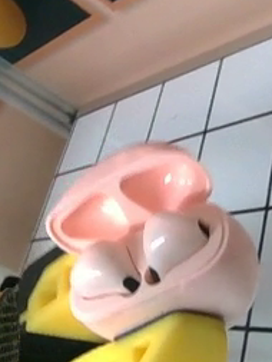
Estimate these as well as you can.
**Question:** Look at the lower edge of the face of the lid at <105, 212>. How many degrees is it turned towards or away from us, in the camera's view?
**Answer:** 21° away from us

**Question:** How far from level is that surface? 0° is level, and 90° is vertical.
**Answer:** 59°

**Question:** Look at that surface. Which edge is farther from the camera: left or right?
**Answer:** The left edge

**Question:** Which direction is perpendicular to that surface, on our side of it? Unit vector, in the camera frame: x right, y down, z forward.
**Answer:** (-0.22, 0.30, -0.93)

